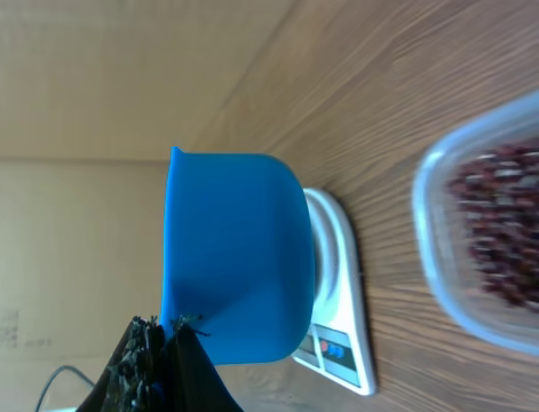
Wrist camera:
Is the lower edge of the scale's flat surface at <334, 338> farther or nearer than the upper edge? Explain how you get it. Normal (right, down, forward): (-0.88, 0.13, -0.45)
Result: Farther.
